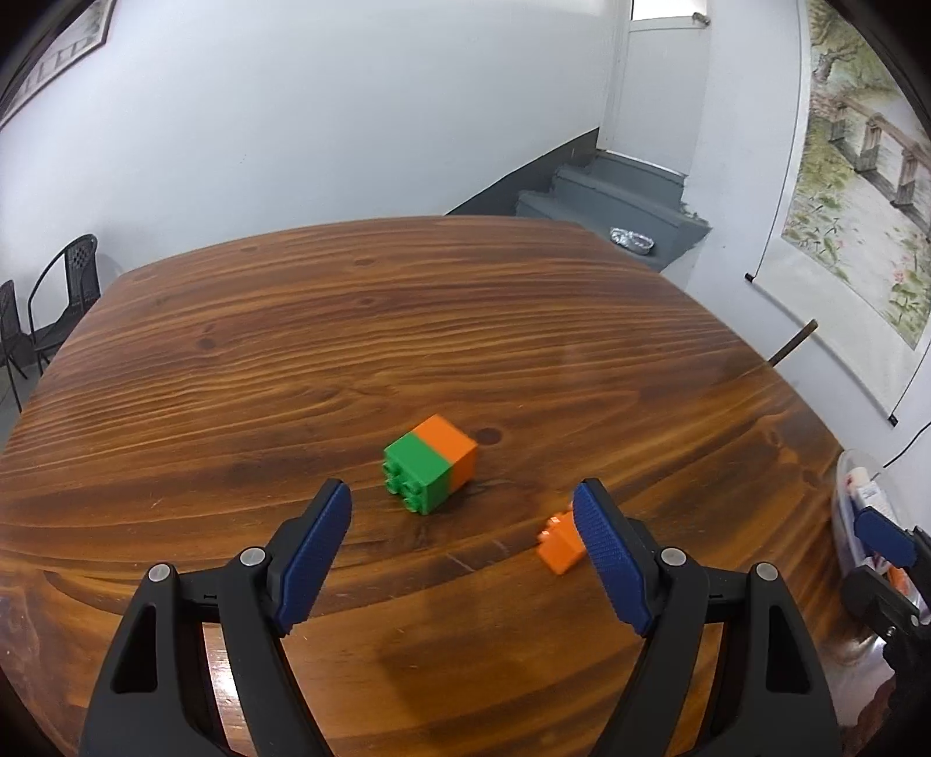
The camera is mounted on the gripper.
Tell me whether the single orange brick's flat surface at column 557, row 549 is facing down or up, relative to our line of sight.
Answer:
Down
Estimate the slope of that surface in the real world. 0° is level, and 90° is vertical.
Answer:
89°
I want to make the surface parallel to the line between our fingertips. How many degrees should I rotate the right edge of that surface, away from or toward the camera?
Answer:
Turn it away from the camera by 53°
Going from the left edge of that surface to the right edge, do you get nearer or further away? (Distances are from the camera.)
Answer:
Nearer
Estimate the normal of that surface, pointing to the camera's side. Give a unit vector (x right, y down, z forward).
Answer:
x=-0.78, y=0.32, z=-0.53
